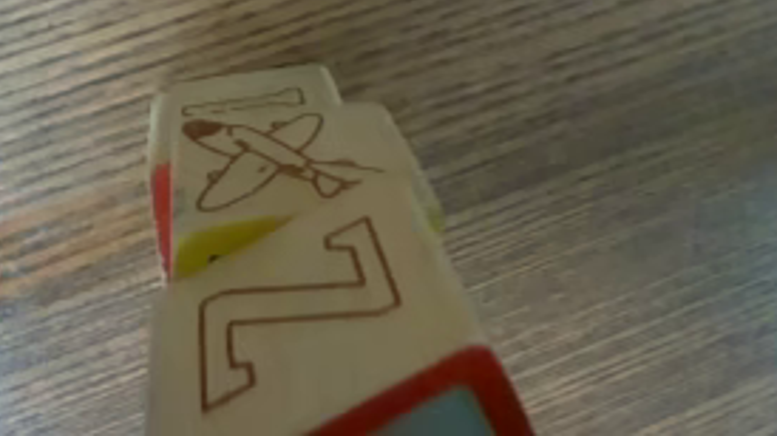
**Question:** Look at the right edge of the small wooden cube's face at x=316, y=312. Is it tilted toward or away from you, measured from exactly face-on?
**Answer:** Toward.

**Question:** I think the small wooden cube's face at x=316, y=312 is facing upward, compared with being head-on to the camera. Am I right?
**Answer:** Yes.

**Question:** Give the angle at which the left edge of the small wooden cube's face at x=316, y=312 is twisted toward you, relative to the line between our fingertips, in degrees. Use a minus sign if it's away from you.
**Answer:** -10

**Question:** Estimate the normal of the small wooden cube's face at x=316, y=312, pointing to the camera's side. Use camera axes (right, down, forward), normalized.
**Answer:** [-0.18, -0.82, -0.54]

